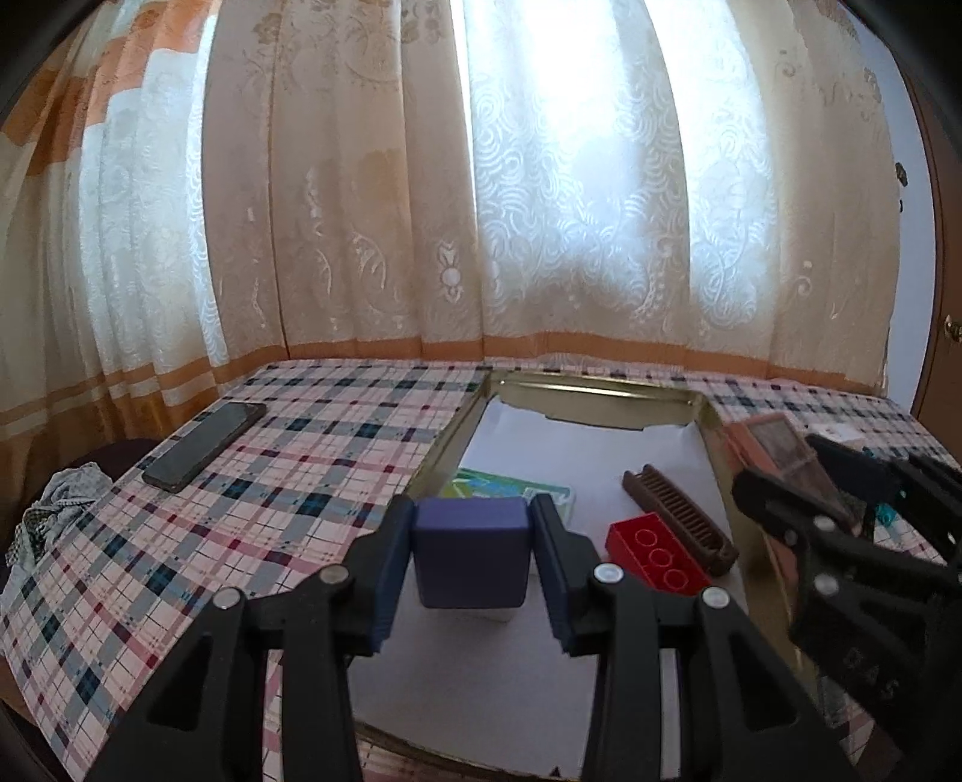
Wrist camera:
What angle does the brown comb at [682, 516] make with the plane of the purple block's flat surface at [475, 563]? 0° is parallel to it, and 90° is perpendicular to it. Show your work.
Ends: lower [731, 568]; upper [630, 466]
Axis, upper to lower (right, down, forward): x=0.29, y=0.39, z=-0.88
Other normal: x=0.00, y=0.35, z=-0.94
Result: 73°
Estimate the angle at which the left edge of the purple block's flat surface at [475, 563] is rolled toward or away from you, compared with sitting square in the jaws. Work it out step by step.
Normal (right, down, forward): x=0.00, y=0.35, z=-0.94
Line between the fingertips: x=1.00, y=0.01, z=0.04
Result: 2° away from me
